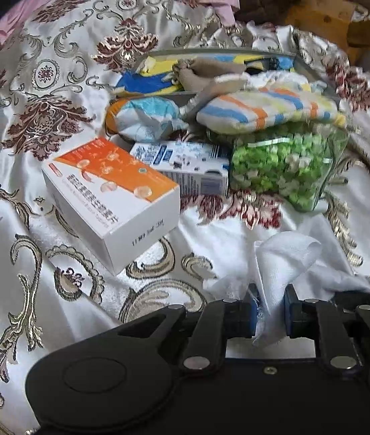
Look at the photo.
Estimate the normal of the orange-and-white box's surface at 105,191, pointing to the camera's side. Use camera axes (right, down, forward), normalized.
x=0.03, y=-0.70, z=-0.71

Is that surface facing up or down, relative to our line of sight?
Up

